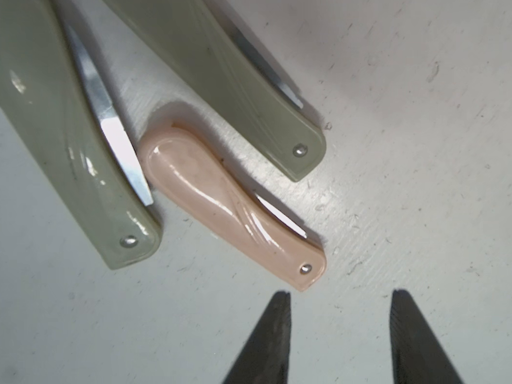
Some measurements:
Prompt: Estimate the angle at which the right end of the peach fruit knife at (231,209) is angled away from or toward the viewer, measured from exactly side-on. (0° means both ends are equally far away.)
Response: 34° away

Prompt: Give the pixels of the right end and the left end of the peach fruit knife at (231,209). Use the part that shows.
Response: (318,283) and (143,135)

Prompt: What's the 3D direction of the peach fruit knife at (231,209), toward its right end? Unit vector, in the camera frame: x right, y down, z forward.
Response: [0.64, 0.55, 0.53]

